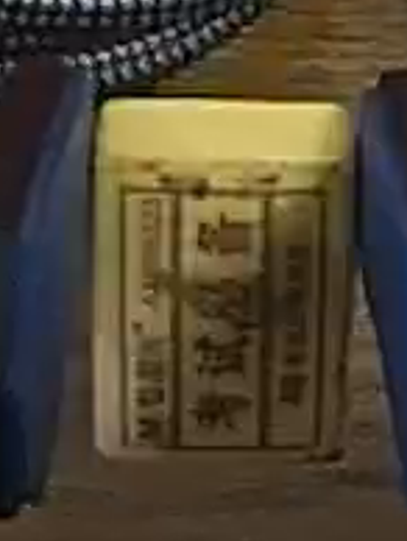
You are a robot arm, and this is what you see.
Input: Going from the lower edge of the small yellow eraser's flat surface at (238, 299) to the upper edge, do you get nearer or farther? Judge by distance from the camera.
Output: Nearer
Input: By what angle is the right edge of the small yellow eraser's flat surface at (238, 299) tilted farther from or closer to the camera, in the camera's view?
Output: Closer by 3 deg
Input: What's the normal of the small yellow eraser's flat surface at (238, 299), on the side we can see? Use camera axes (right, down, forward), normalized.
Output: x=-0.07, y=0.25, z=-0.97
